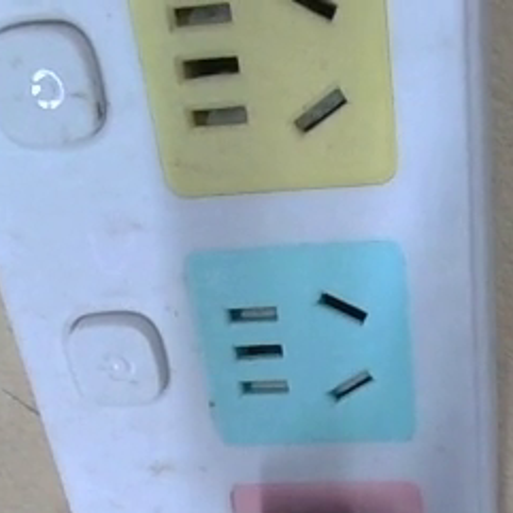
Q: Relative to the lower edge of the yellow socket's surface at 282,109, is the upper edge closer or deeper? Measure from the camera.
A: closer
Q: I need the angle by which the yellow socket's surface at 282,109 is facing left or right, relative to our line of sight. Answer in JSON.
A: {"direction": "left", "degrees": 11}
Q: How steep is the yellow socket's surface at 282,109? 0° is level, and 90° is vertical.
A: 1 degree
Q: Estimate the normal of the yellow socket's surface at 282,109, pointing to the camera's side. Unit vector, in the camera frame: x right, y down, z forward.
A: (-0.21, 0.34, -0.92)
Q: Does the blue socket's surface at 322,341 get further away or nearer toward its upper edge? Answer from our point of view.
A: nearer
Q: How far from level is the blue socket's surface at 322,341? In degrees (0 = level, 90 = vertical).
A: 1 degree
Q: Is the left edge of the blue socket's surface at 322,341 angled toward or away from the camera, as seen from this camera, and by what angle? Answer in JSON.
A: {"direction": "away", "degrees": 9}
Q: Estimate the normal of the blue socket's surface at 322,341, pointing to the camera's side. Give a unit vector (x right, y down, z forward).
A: (-0.21, 0.34, -0.92)
